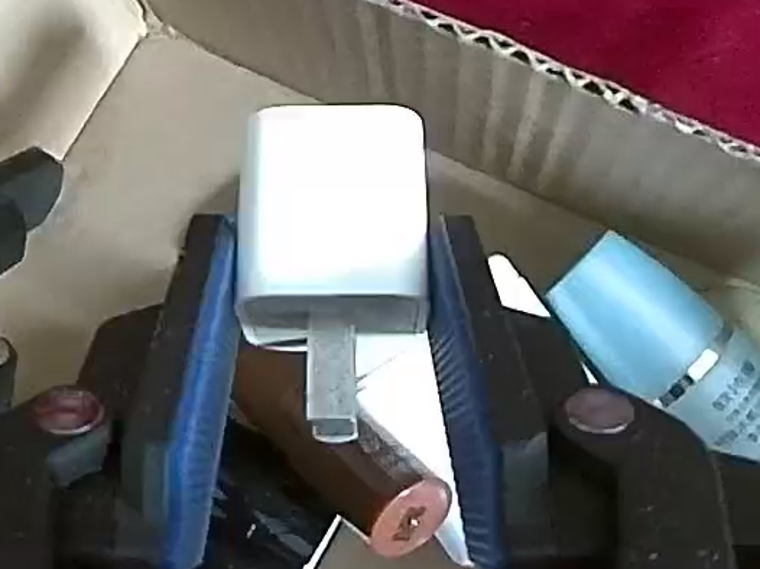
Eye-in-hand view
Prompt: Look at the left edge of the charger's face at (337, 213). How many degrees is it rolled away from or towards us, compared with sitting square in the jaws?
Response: away by 2 degrees

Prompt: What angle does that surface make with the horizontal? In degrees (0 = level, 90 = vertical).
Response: 10 degrees

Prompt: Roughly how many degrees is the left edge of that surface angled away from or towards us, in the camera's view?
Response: away by 2 degrees

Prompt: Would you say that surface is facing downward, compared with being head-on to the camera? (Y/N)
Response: N

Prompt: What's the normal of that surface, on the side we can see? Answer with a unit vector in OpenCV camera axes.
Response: x=0.01, y=-0.33, z=-0.95

